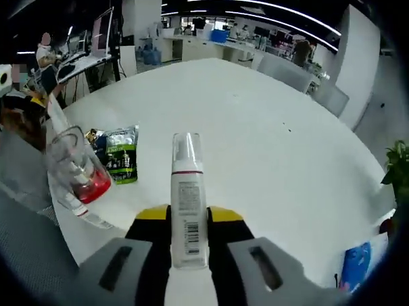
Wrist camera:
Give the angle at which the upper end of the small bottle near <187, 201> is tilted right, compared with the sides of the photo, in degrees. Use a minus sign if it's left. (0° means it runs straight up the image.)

-1

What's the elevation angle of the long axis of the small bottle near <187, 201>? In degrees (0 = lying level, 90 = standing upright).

15 degrees

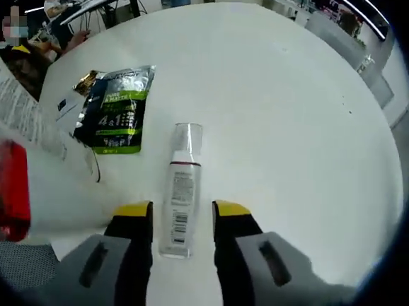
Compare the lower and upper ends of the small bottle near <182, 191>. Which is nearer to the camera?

the lower end

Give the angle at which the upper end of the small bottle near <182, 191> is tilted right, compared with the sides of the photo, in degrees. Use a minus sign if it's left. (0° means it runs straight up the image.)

6

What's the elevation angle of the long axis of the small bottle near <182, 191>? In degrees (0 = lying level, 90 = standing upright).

2 degrees

